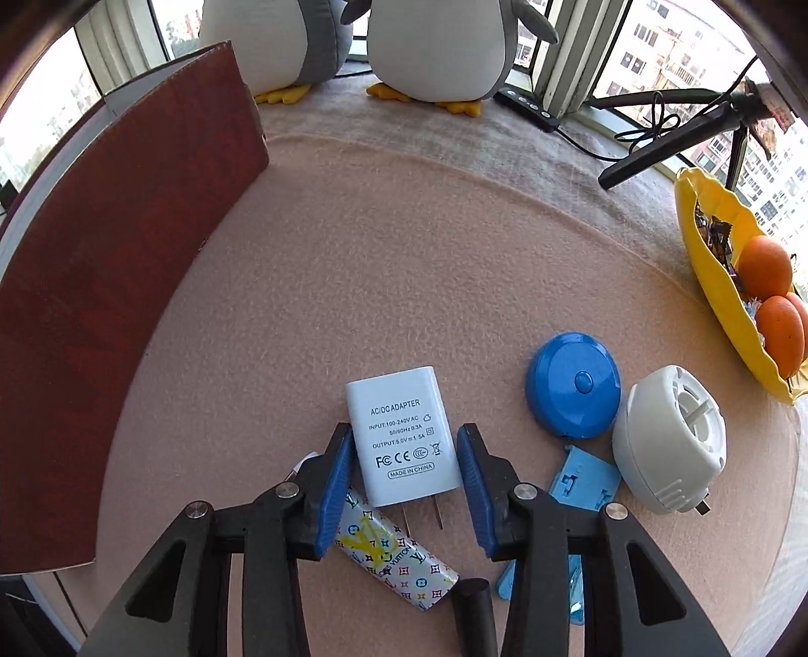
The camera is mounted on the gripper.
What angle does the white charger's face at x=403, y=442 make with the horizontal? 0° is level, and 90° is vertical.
4 deg

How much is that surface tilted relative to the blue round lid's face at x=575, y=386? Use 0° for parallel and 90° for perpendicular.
5 deg

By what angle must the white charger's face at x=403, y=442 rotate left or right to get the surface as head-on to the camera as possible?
0 deg

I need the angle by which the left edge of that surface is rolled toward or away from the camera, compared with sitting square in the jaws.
0 deg

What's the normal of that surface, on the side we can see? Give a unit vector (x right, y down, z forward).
(-0.01, -0.43, -0.90)

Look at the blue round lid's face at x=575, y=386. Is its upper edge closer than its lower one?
no

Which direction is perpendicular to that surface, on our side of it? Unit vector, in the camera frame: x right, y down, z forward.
(0.01, -0.36, -0.93)

